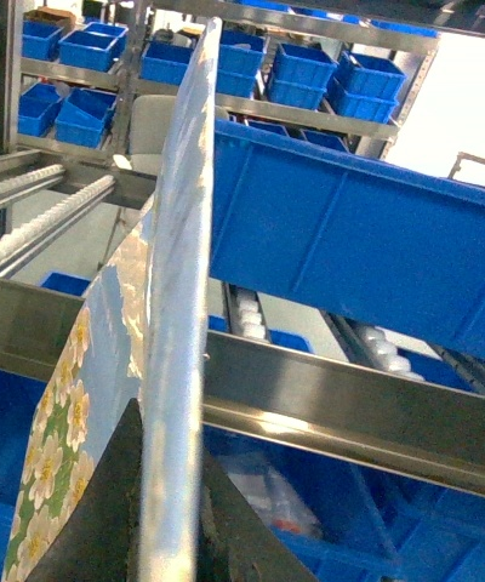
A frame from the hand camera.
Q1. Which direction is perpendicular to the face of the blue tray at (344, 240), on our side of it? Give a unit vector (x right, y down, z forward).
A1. x=0.05, y=0.43, z=-0.90

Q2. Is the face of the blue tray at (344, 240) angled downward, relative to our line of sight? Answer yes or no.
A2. yes

